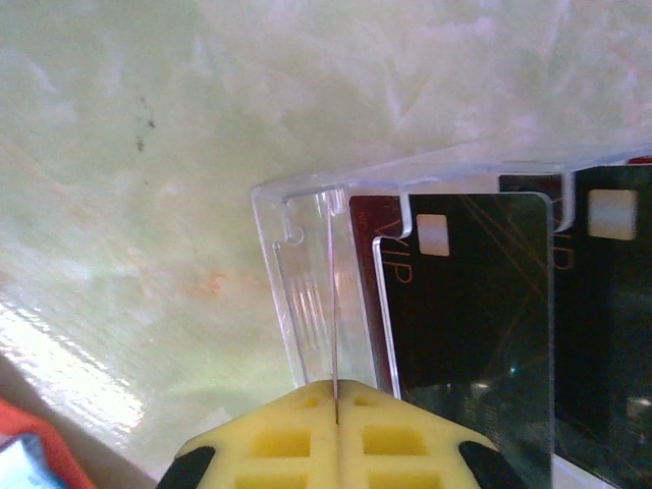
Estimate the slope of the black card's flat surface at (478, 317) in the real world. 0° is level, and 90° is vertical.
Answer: 58°
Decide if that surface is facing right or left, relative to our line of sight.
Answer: left
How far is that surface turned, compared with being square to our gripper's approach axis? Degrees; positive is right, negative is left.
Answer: -42
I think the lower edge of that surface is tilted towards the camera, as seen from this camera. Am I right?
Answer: no
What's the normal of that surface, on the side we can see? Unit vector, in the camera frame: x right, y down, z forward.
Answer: (-0.67, 0.27, -0.69)
